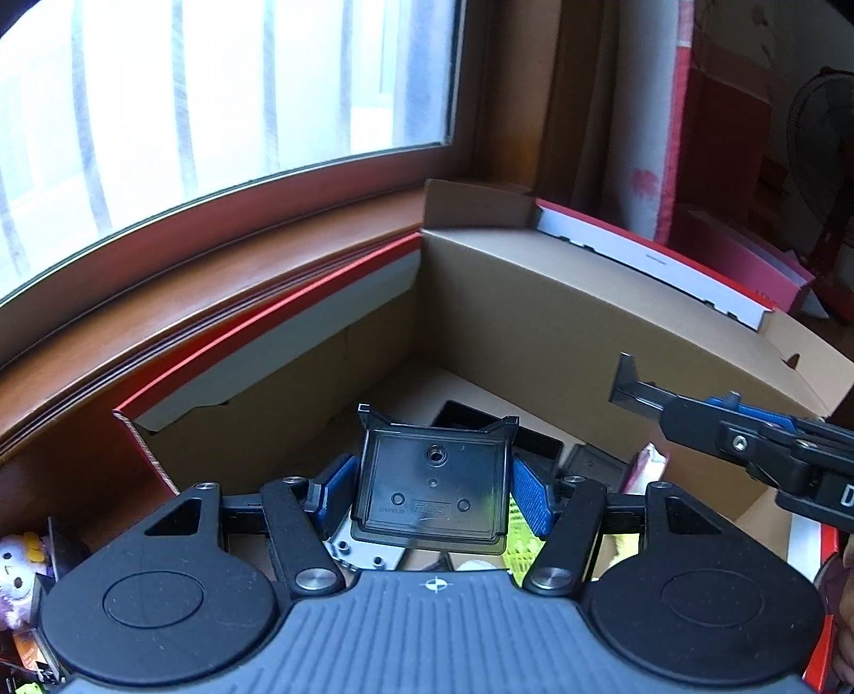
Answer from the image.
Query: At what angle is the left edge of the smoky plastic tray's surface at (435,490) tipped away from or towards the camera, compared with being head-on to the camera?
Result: 3 degrees away
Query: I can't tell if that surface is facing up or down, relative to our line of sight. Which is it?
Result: up
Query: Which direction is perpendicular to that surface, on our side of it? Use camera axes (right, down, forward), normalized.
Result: x=-0.07, y=-0.48, z=-0.88
